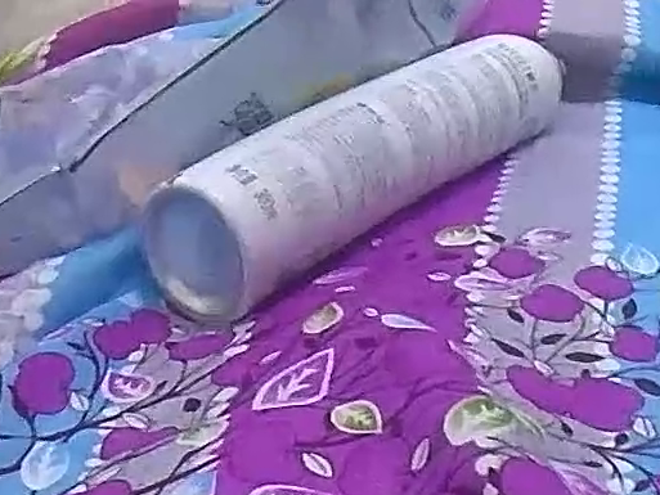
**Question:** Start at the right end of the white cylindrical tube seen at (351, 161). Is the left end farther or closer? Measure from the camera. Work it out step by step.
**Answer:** Ends: left (154, 278); right (560, 68)
Axis, right to left (right, down, forward): [-0.66, 0.41, -0.63]
Result: Closer.

